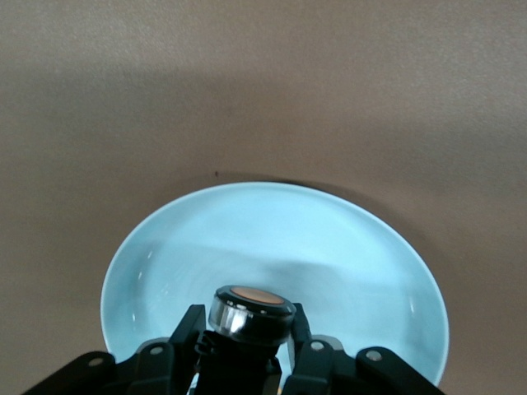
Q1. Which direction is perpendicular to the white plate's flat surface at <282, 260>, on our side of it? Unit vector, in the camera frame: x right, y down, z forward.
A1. (-0.13, 0.35, -0.93)

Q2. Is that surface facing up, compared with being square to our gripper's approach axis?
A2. No.

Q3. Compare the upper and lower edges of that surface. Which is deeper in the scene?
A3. The lower edge.

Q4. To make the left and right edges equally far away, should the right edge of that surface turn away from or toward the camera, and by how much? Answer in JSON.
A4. {"turn": "away", "degrees": 6}

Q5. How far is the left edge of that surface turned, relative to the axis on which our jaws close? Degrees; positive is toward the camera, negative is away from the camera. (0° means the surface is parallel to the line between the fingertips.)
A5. -8

